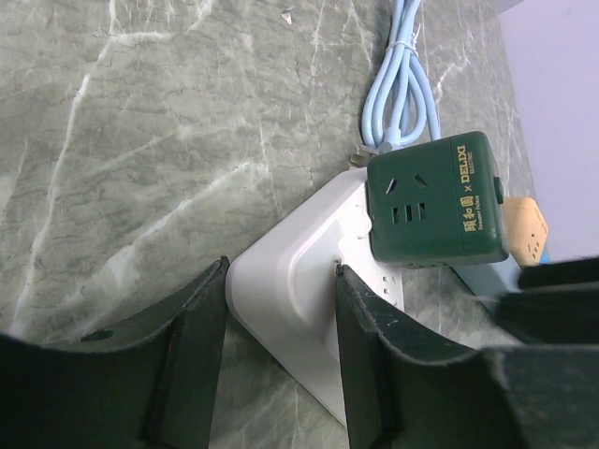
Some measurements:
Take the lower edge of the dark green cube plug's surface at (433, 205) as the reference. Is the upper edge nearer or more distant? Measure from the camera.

More distant

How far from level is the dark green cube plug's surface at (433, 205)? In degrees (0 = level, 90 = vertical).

78 deg

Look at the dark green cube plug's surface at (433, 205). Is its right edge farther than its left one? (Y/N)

N

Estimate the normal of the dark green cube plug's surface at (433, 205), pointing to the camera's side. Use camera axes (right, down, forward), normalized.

[-0.55, -0.15, -0.82]

